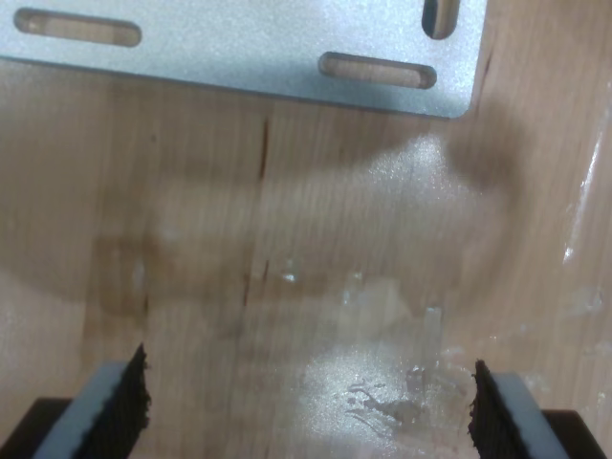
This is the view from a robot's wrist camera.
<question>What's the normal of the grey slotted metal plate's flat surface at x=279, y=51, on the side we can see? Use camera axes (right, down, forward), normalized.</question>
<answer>[0.04, 0.19, -0.98]</answer>
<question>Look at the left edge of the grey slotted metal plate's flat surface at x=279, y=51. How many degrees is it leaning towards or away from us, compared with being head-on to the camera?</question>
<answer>0°</answer>
